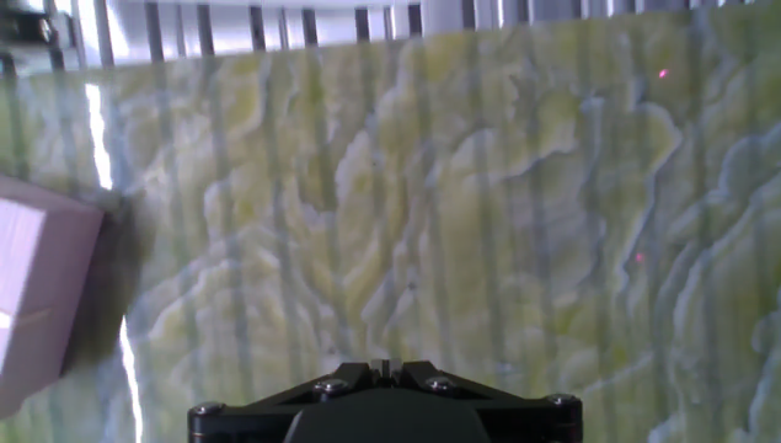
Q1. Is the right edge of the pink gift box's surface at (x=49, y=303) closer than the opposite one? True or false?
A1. False.

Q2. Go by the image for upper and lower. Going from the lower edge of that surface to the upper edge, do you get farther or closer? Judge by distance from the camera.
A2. Closer.

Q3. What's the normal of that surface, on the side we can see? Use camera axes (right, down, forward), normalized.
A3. (0.95, 0.30, 0.01)

